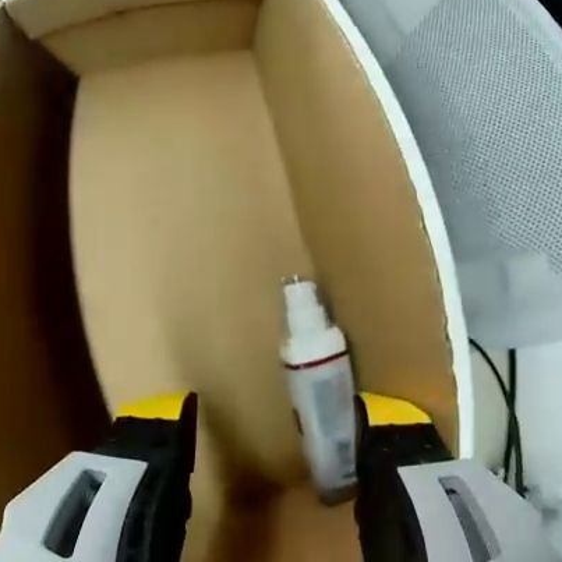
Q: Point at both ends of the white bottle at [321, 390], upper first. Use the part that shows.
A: [303, 276] and [337, 502]
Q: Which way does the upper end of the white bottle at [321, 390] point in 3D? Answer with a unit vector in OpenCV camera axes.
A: (-0.16, -0.98, 0.09)
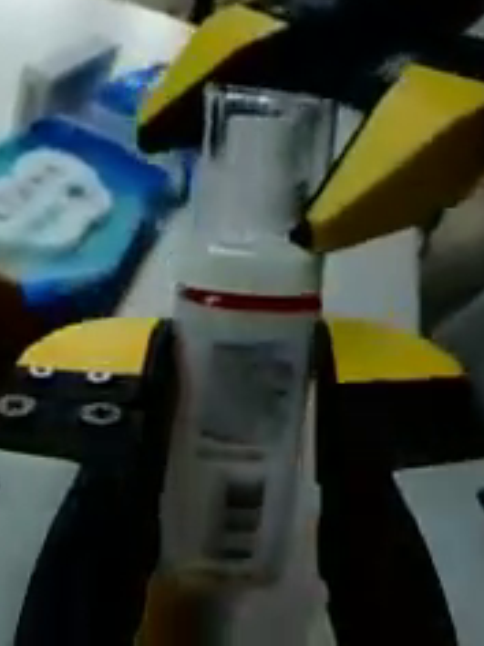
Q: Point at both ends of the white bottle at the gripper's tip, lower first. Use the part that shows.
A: [223, 582] and [258, 90]
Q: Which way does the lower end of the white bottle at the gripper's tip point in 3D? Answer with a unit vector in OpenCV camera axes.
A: (-0.07, 0.99, 0.12)
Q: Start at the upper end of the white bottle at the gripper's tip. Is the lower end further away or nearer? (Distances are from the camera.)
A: further away
